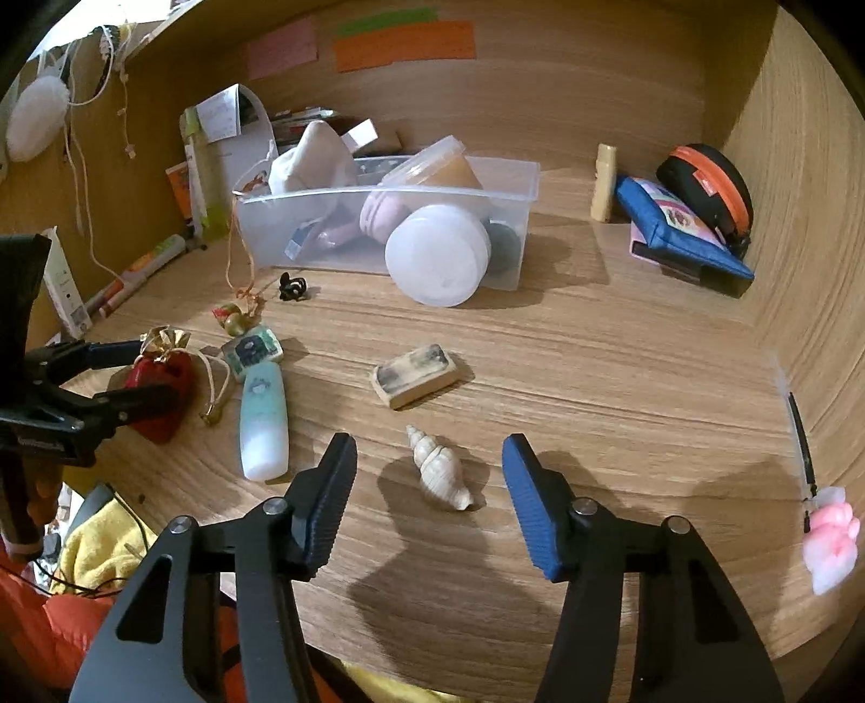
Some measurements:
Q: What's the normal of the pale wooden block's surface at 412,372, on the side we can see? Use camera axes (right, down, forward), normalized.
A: [-0.03, -0.74, -0.67]
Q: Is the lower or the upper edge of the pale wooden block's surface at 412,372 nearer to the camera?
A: the lower edge
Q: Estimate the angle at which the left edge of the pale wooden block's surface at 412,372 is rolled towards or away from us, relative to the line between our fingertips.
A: away from us by 3 deg
